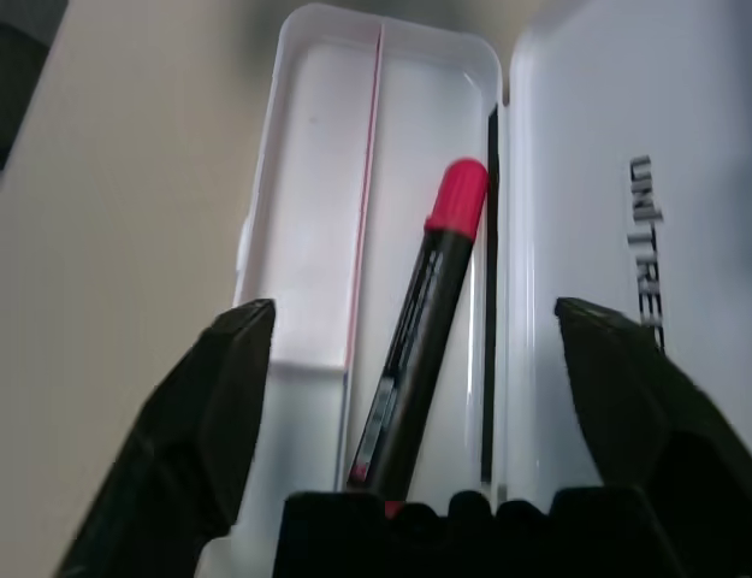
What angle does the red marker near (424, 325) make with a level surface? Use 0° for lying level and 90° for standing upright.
1°.
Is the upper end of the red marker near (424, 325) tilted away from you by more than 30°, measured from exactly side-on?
No.
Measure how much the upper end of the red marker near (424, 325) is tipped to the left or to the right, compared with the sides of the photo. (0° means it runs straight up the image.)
16° right.
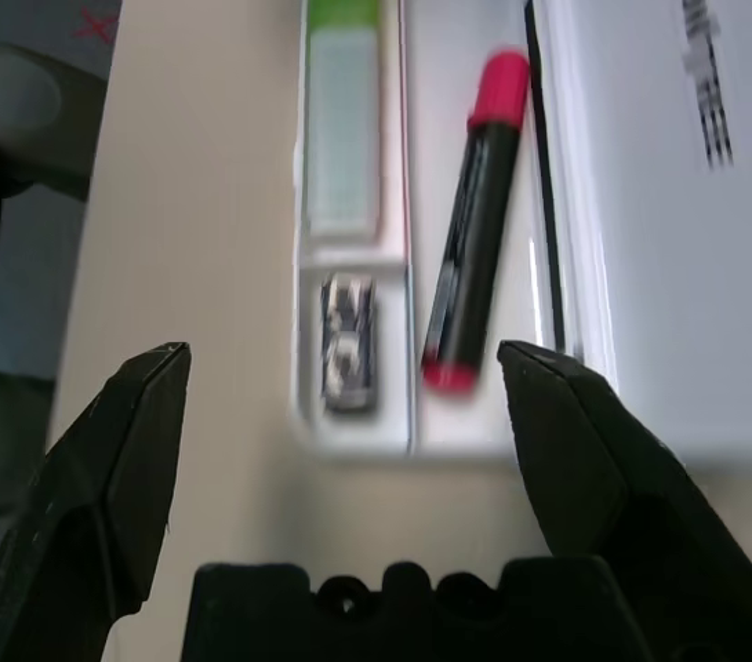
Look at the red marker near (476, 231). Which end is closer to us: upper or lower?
Lower.
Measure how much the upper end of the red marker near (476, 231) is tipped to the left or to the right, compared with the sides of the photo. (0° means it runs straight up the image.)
10° right.
